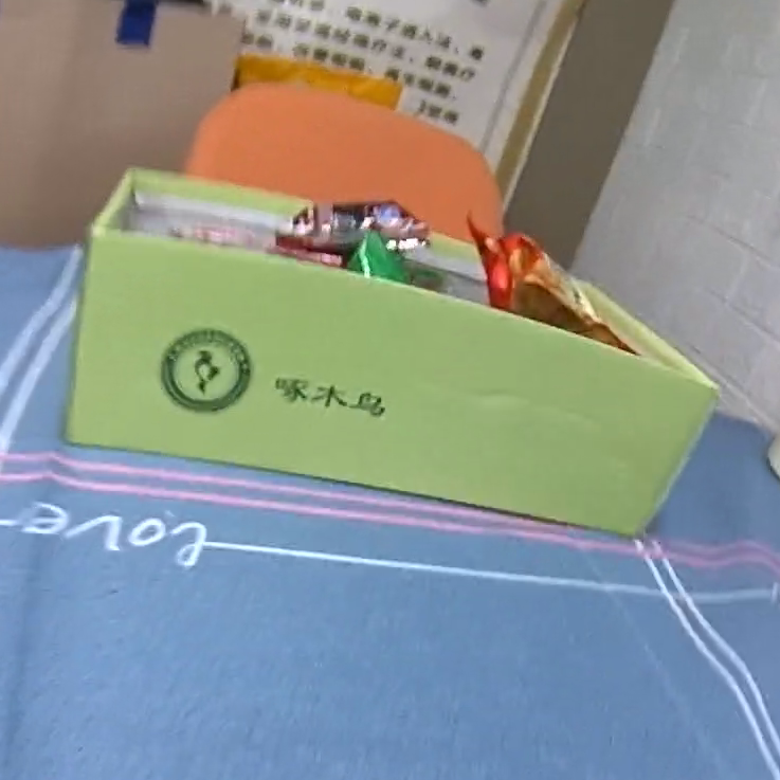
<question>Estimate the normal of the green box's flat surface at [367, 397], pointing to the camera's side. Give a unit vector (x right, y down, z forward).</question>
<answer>[0.21, 0.43, -0.88]</answer>
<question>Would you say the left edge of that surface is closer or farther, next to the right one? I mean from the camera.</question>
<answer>Closer</answer>
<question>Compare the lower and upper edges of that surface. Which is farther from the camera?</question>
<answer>Lower</answer>
